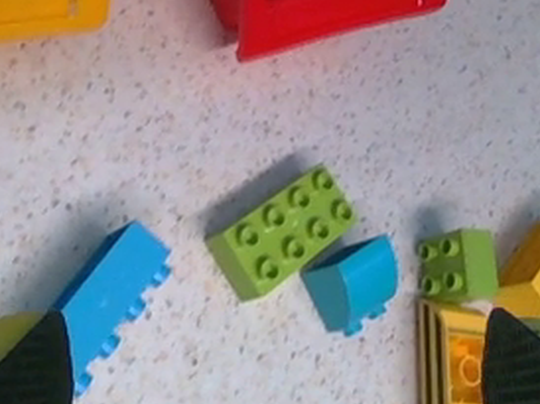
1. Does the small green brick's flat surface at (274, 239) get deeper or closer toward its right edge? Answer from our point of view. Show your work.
Normal (right, down, forward): (0.48, -0.20, -0.85)
Result: deeper
